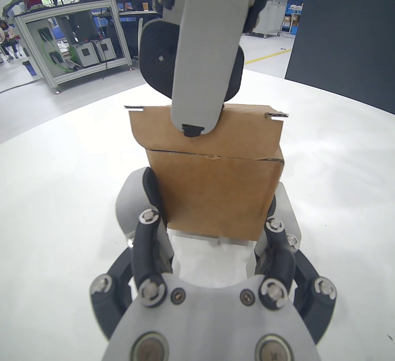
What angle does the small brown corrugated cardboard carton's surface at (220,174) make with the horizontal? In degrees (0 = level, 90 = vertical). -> 75 deg.
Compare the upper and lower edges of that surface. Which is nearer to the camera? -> The upper edge.
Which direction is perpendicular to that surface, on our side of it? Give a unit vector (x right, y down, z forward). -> [-0.22, 0.55, -0.80]
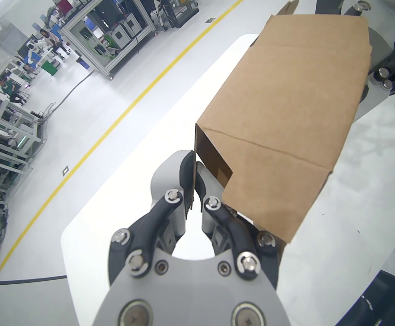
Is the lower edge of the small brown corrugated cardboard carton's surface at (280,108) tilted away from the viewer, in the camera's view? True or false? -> False.
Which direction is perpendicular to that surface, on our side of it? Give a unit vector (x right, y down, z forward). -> [-0.32, -0.38, -0.87]
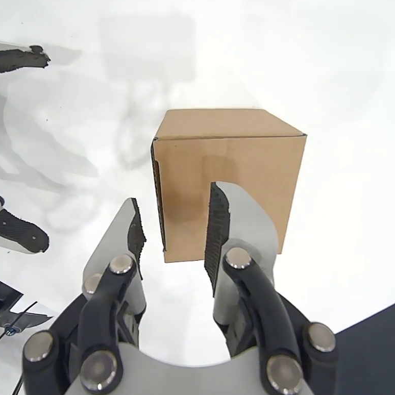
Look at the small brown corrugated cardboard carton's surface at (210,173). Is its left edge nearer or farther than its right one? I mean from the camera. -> Nearer.
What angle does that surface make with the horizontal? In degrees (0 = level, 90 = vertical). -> 5 deg.
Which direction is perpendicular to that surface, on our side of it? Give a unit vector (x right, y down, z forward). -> [0.09, 0.48, -0.87]
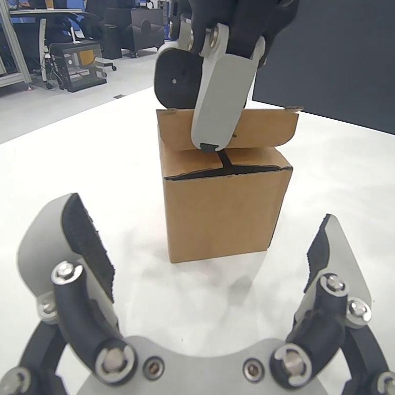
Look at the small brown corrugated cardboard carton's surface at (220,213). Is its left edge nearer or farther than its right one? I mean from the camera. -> Nearer.
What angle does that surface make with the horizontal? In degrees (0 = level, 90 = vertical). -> 89 deg.
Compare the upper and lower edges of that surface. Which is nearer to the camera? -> The upper edge.
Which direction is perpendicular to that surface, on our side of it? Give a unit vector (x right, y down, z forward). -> [0.15, 0.62, -0.77]
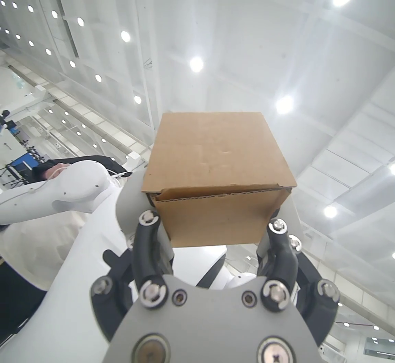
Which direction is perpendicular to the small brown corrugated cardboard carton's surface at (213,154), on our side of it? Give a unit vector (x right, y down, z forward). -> [-0.07, -0.67, -0.74]
